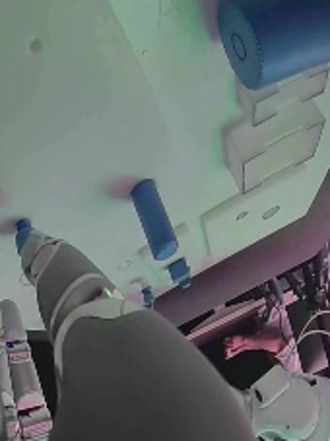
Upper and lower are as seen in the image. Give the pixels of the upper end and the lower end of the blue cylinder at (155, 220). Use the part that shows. (140, 184) and (169, 257)
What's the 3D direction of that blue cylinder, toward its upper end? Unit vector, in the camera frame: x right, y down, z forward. (-0.38, -0.78, 0.49)
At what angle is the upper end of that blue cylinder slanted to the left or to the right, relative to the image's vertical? 21° to the left
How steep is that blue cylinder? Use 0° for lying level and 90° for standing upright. 86°
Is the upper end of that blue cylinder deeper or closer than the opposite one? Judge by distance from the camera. deeper
